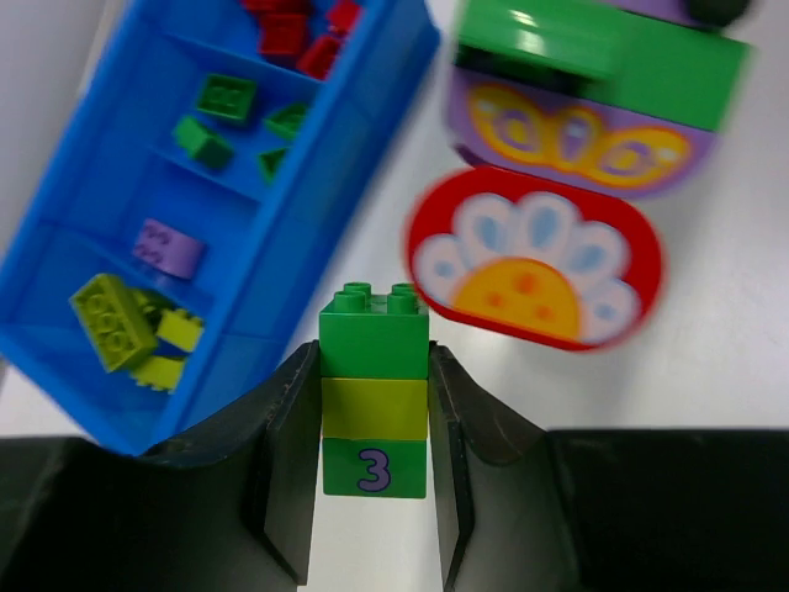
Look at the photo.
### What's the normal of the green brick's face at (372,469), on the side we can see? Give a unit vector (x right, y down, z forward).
x=-0.07, y=0.17, z=-0.98

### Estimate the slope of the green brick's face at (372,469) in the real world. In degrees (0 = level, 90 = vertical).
25°

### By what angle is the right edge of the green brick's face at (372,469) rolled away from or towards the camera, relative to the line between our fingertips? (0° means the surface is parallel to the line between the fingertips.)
3° towards the camera

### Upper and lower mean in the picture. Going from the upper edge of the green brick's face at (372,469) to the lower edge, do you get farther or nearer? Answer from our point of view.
Farther

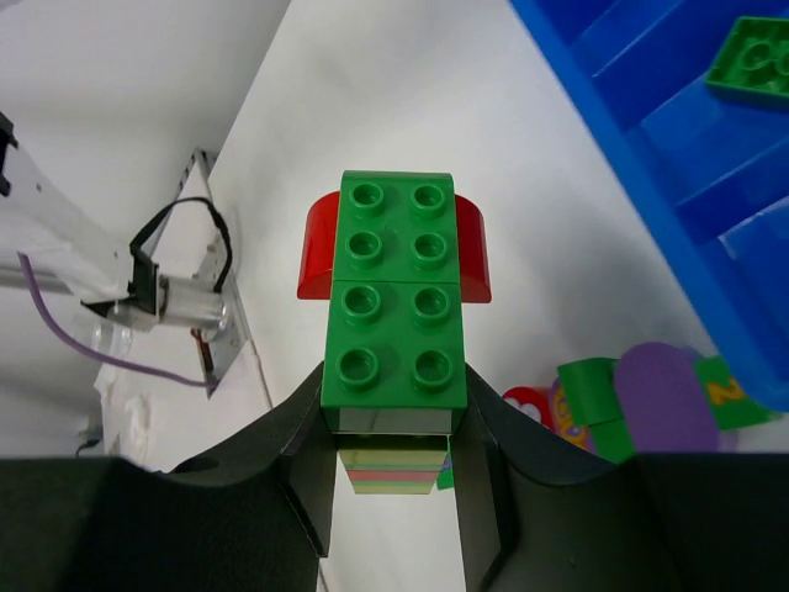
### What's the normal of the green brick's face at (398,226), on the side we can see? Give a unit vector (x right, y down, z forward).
x=0.08, y=-0.55, z=-0.83

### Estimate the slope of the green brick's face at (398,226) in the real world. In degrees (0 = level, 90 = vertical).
55°

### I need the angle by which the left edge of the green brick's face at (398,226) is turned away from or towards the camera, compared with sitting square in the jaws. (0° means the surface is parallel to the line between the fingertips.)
5° towards the camera

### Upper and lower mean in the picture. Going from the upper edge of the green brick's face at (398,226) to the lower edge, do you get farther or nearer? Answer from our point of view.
Nearer

